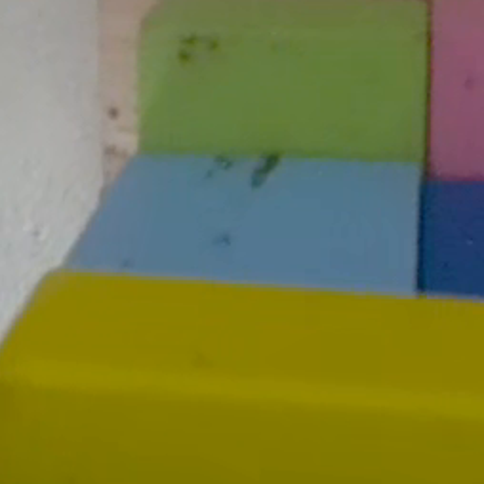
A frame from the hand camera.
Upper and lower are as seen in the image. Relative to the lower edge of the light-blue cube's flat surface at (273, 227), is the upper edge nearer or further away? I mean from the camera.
Further away.
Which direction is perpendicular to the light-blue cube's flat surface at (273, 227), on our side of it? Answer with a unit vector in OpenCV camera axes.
(0.00, -0.91, -0.41)
